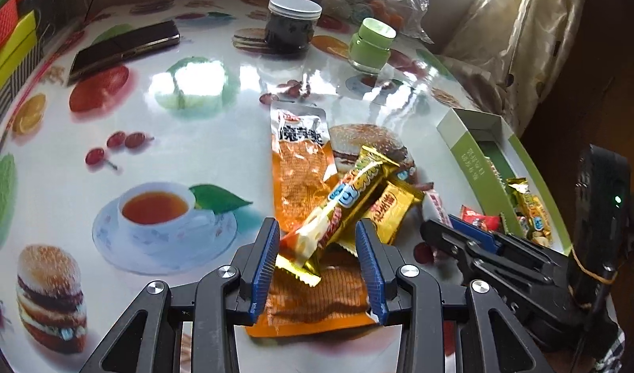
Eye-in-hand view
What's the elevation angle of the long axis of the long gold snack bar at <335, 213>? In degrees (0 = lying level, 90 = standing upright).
3 deg
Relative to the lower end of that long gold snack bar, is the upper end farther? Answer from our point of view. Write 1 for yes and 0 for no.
1
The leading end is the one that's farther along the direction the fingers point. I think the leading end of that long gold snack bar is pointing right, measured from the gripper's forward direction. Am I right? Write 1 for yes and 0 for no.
1
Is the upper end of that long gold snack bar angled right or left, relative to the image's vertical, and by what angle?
Right by 40 deg
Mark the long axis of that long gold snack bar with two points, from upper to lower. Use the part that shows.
<383, 152> and <284, 272>
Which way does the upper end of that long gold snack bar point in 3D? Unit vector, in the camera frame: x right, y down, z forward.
(0.60, -0.63, 0.50)
